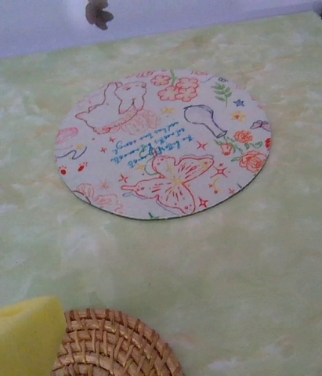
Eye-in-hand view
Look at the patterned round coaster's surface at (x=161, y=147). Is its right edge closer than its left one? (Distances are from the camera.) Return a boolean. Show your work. Normal (right, down, forward): (-0.17, -0.64, -0.75)
Result: True
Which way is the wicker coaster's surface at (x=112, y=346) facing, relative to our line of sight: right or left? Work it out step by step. Normal (right, down, forward): (-0.18, -0.64, -0.75)
Result: Left.
